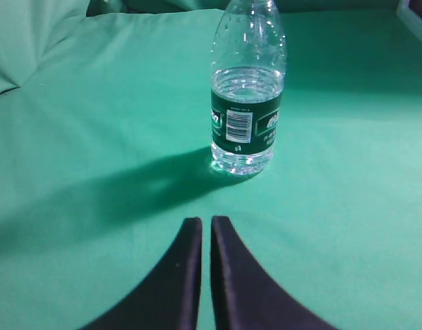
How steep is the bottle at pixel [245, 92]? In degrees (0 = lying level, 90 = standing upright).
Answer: 83 degrees
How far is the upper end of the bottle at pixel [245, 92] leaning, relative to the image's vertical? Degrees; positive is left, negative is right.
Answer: -2
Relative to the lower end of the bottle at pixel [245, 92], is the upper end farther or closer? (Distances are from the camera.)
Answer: closer
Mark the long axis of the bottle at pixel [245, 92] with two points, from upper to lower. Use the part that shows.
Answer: [249, 0] and [242, 175]
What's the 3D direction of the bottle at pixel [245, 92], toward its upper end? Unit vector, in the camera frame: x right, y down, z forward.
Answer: (-0.02, -0.81, -0.58)
